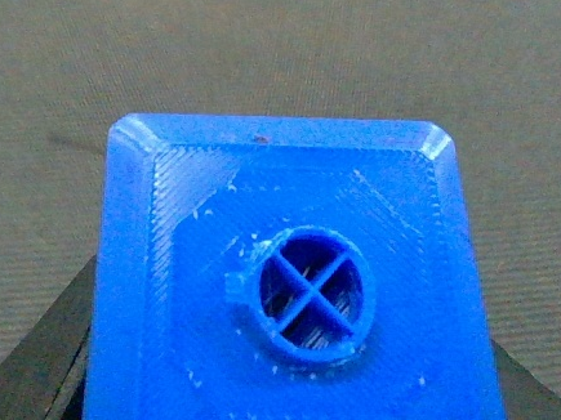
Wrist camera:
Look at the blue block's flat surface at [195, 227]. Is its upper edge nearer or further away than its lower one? further away
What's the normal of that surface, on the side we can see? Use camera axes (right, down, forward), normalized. (0.21, -0.18, -0.96)
